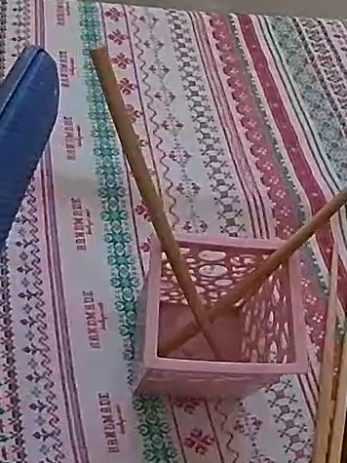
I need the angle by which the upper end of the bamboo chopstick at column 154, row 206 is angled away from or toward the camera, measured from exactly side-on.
Toward the camera by 32 degrees.
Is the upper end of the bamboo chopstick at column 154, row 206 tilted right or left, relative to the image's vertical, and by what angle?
Left by 22 degrees.
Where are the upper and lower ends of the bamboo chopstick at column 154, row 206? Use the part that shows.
column 96, row 47 and column 220, row 360
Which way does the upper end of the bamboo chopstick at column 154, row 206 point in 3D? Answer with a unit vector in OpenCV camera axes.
[-0.29, -0.79, -0.53]
